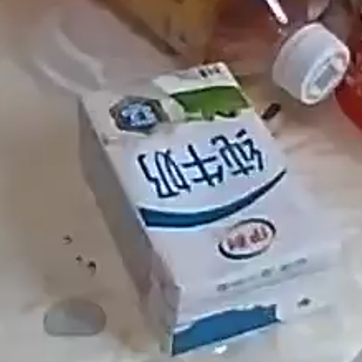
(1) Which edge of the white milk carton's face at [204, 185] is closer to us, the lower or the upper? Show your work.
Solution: Normal (right, down, forward): [0.03, -0.69, -0.72]
Result: the lower edge
